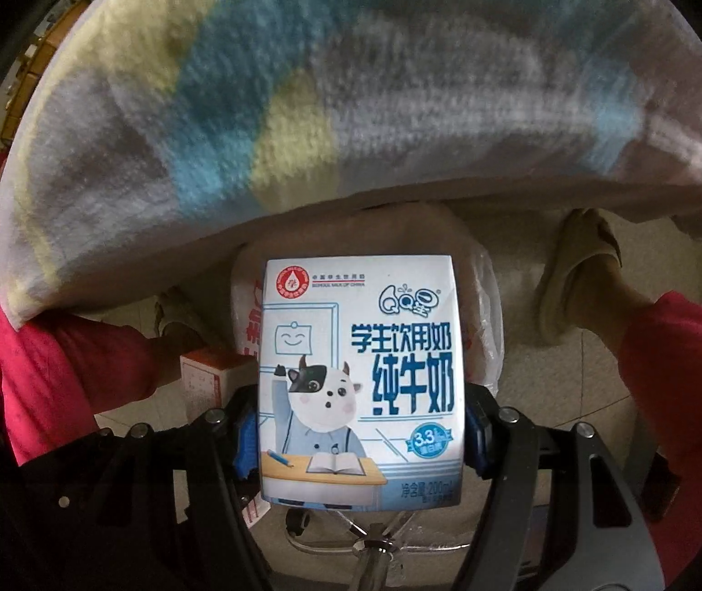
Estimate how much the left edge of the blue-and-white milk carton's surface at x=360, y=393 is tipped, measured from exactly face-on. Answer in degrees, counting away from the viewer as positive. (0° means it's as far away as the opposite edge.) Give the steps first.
Normal (right, down, forward): (-0.08, -0.29, -0.95)
Result: 3

